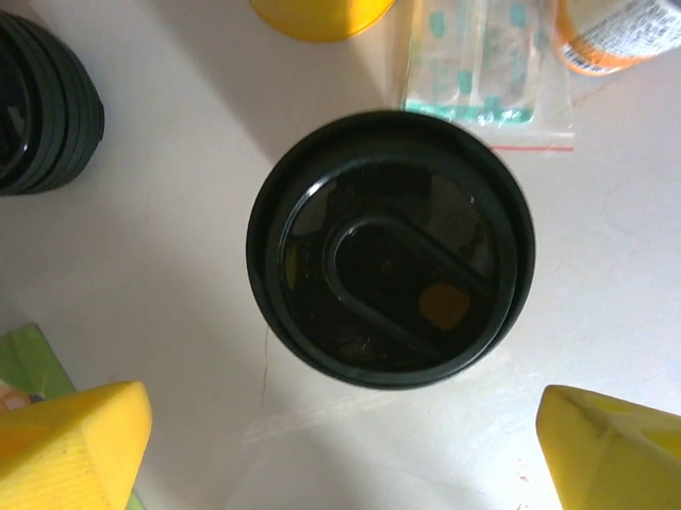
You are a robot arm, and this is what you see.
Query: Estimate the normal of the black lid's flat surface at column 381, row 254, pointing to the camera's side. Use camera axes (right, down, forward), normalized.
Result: (-0.07, 0.21, -0.97)
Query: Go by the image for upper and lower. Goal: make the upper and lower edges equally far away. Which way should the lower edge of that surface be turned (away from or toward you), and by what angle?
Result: Turn it toward me by 12 degrees
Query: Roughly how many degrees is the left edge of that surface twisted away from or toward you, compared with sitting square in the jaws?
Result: Away from me by 4 degrees
